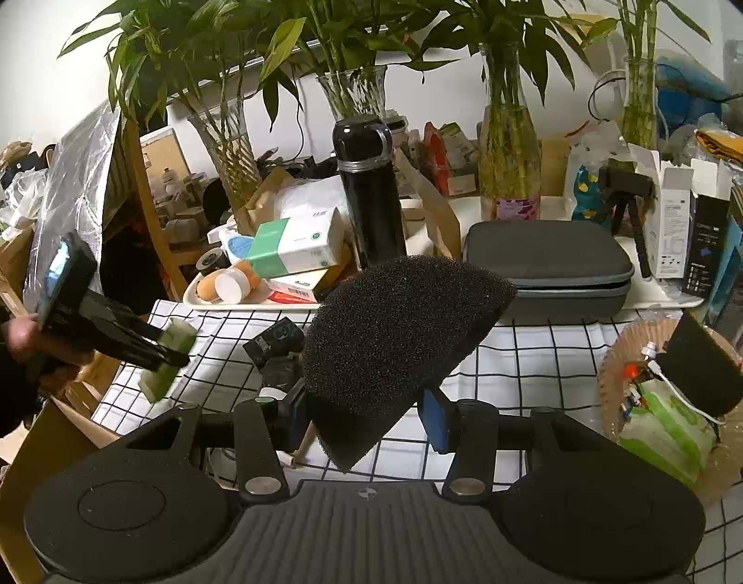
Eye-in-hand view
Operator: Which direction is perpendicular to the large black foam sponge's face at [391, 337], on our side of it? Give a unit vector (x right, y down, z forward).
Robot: x=-0.07, y=0.01, z=-1.00
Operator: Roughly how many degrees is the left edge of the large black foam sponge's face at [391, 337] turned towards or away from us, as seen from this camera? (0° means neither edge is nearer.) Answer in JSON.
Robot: {"direction": "none", "degrees": 0}
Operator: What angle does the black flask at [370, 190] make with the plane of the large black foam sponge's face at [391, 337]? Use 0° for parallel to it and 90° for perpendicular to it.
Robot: 41 degrees.
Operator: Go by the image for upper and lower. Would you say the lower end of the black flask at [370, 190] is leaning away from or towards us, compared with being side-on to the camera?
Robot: Away.
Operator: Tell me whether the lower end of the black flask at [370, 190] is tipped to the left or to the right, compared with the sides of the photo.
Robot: Right.
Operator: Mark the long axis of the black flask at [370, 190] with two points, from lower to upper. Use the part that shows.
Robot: [385, 265] and [355, 115]
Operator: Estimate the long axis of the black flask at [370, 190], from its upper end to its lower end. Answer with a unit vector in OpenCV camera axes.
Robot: x=0.17, y=0.74, z=0.66
